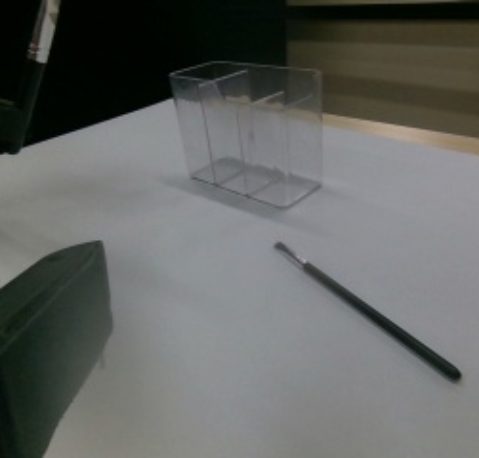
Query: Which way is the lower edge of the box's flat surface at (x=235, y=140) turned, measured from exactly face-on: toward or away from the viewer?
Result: Away.
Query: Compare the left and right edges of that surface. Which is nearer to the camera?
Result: Right.
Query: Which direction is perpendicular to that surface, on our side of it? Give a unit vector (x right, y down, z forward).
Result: (-0.69, 0.46, -0.56)
